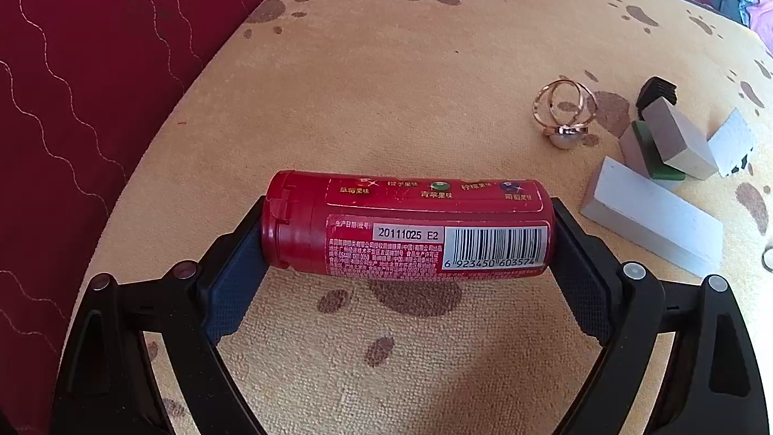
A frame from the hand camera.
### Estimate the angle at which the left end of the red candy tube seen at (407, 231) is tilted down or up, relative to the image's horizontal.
1° up

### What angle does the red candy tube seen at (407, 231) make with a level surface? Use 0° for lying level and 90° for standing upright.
0°

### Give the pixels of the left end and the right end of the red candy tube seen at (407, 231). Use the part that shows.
(261, 219) and (554, 226)

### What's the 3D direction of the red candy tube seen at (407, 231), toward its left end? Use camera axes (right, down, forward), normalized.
[-1.00, -0.04, 0.04]

